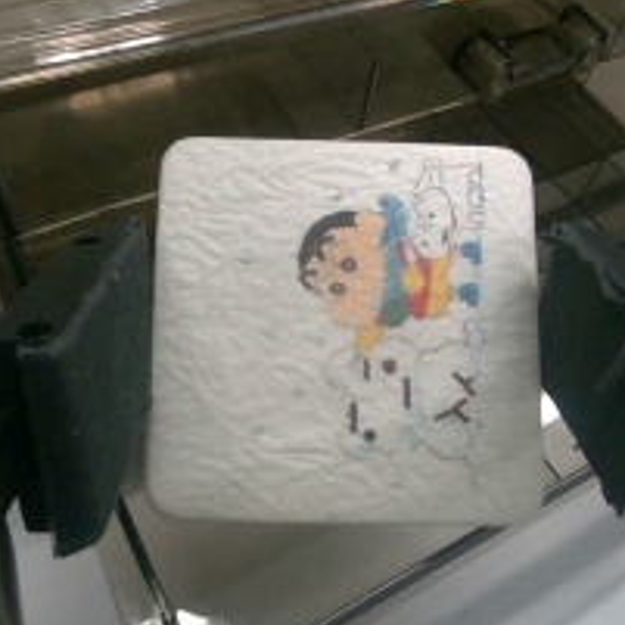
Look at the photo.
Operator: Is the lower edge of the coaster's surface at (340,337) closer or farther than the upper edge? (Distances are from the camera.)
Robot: Closer.
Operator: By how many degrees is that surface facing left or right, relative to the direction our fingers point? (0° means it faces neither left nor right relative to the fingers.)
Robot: Left by 1 degree.
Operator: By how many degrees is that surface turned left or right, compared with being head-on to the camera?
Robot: Right by 2 degrees.
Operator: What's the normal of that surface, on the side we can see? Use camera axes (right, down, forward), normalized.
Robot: (0.00, -0.28, -0.96)
